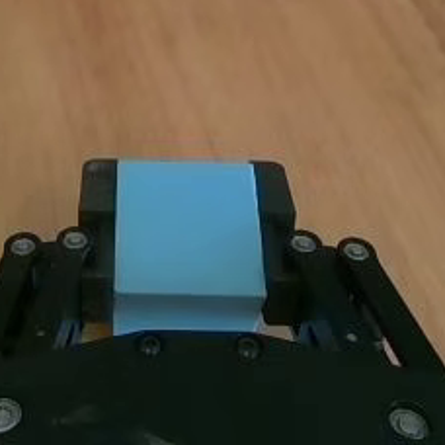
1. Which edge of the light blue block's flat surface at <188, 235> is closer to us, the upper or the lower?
the lower edge
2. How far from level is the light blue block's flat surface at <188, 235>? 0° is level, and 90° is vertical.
4°
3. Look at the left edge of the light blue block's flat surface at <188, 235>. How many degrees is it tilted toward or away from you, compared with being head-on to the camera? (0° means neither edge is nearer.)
5° toward me
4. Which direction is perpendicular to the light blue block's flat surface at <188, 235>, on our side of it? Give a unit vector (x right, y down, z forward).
x=0.11, y=-0.49, z=-0.87
